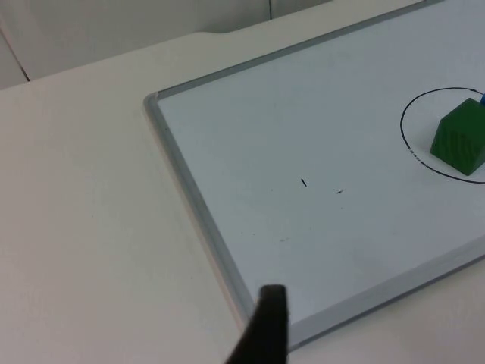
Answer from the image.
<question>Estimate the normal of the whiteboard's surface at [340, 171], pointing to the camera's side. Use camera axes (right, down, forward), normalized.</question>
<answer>x=-0.10, y=-0.66, z=-0.75</answer>
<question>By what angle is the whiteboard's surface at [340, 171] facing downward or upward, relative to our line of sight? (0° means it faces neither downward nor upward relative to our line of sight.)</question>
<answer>42° up</answer>
